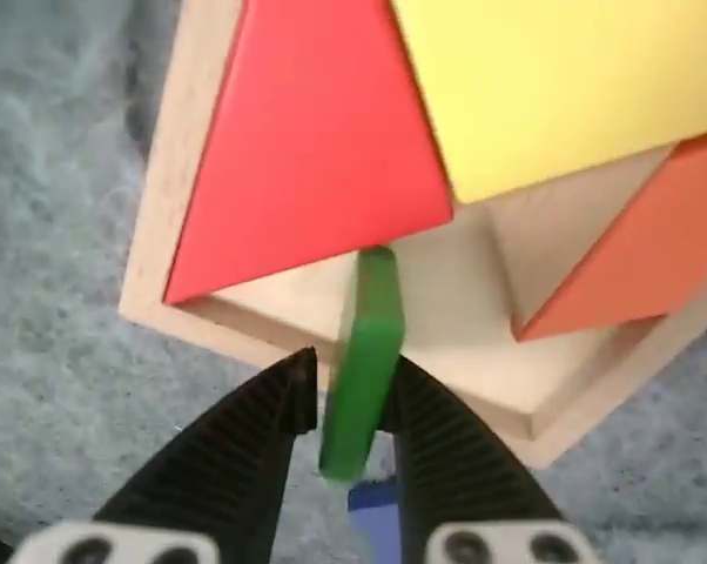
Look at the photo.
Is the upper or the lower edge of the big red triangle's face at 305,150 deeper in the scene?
lower
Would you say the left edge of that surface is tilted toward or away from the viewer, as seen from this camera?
away
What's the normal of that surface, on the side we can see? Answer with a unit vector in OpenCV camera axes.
[-0.09, 0.57, -0.82]
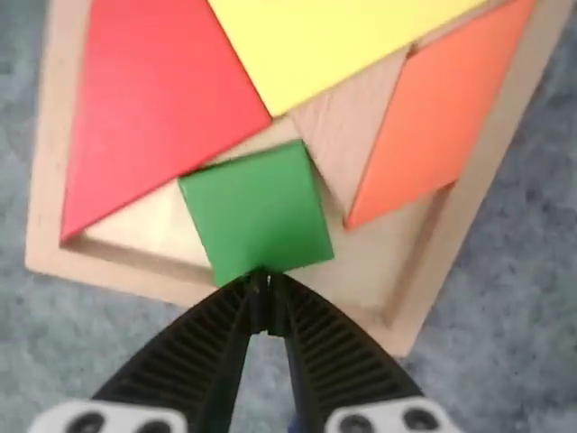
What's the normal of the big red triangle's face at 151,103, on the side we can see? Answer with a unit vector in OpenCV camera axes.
[0.01, 0.33, -0.95]
